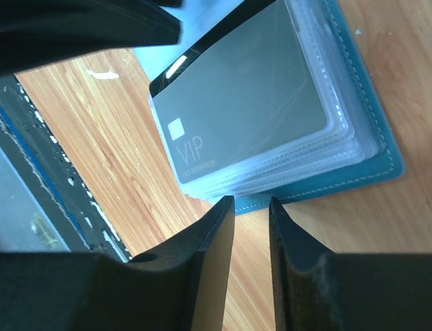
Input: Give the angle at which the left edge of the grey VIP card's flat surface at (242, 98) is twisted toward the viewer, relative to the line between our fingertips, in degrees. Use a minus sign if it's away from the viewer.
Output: -34
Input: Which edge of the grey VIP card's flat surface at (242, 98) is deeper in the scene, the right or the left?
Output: the left edge
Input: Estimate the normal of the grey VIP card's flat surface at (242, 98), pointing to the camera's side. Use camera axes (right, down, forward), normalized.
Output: x=-0.68, y=0.23, z=-0.70
